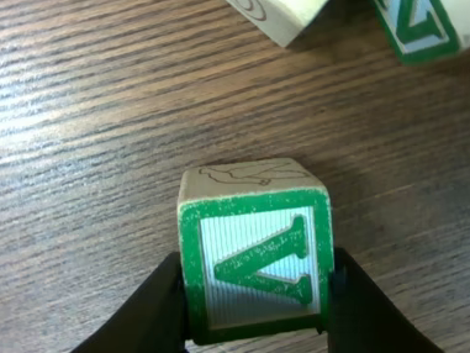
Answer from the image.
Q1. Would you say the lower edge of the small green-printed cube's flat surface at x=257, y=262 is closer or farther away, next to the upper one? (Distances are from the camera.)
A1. Farther away.

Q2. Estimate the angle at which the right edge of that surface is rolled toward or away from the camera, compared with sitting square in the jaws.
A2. 4 deg away.

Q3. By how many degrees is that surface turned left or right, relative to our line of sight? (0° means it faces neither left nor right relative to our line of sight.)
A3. 4 deg right.

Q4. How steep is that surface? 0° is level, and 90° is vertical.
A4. 2 deg.

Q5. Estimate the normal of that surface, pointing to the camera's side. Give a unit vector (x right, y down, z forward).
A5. [0.01, 0.12, -0.99]

